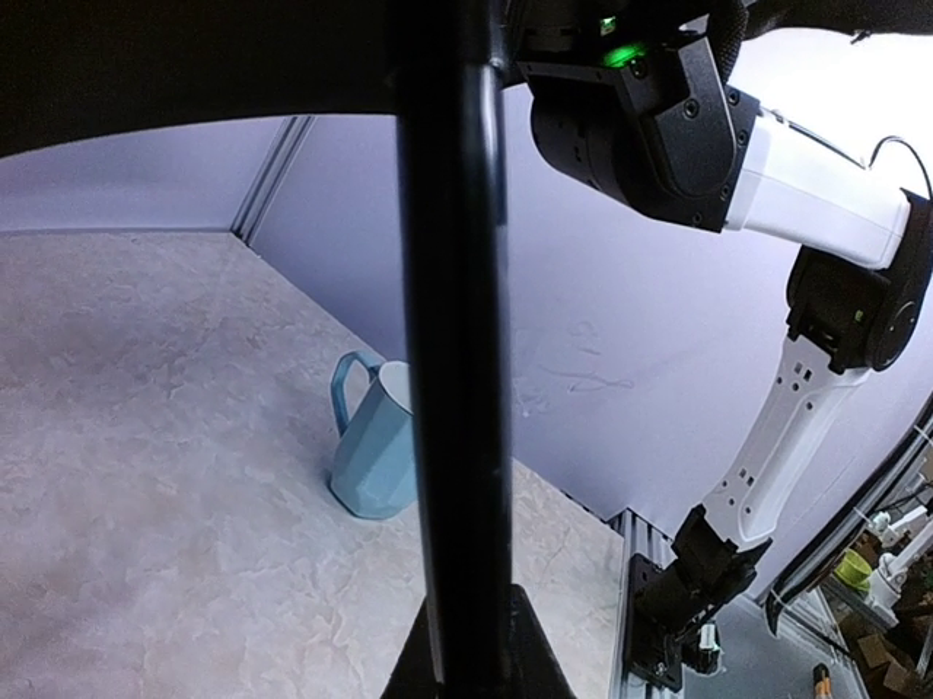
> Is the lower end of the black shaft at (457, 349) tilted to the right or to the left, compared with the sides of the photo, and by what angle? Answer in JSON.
{"direction": "right", "degrees": 3}
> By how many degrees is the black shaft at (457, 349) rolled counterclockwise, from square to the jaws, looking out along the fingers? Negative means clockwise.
1
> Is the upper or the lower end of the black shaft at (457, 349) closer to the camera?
Upper.
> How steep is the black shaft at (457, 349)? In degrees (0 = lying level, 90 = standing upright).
54°.
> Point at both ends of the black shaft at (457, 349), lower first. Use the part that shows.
(477, 697) and (440, 1)
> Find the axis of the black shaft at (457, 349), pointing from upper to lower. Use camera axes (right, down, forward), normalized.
[0.05, 0.98, 0.22]
